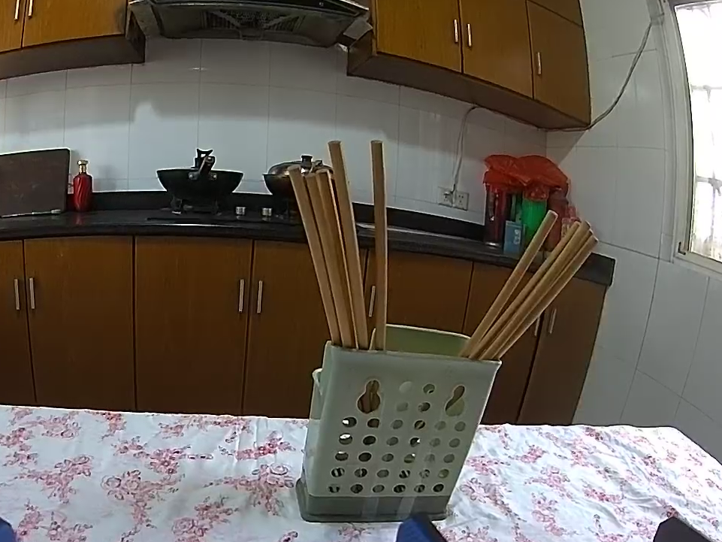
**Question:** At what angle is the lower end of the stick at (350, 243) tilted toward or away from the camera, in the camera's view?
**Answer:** 27° away

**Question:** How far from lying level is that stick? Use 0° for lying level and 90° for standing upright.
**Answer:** 65°

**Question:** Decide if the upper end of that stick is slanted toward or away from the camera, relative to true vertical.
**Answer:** toward

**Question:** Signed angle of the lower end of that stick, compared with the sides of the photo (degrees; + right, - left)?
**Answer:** 8

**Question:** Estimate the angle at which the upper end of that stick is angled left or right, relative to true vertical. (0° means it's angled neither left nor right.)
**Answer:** 13° left

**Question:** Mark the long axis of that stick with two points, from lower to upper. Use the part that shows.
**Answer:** (361, 347) and (333, 140)

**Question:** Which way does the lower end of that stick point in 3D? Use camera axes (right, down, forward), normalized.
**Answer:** x=0.08, y=0.87, z=0.49

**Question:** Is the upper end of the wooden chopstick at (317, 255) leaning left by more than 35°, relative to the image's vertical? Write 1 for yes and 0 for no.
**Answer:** 0

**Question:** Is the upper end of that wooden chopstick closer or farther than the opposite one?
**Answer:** closer

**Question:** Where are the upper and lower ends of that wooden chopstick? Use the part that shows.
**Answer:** (294, 165) and (336, 345)

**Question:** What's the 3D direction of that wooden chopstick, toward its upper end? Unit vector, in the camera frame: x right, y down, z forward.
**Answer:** x=-0.13, y=-0.84, z=-0.53

